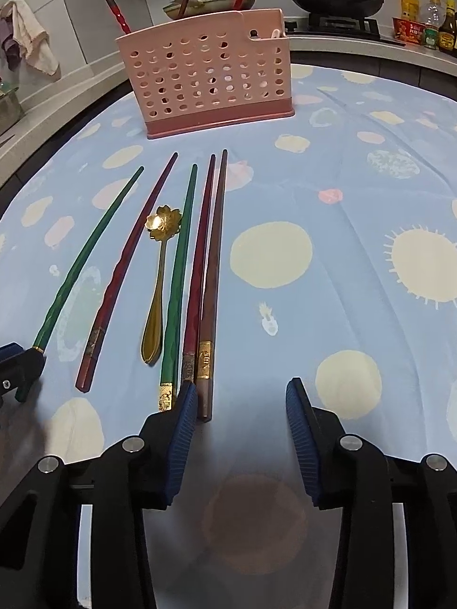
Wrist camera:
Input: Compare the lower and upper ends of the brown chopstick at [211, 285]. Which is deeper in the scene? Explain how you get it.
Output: Ends: upper [225, 149]; lower [202, 421]
Axis, lower to upper (right, down, forward): (0.03, -0.84, 0.54)
Result: The upper end
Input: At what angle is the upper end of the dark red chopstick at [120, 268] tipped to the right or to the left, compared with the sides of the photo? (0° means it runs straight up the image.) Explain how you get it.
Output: Ends: upper [176, 152]; lower [81, 391]
Result: To the right by 22 deg
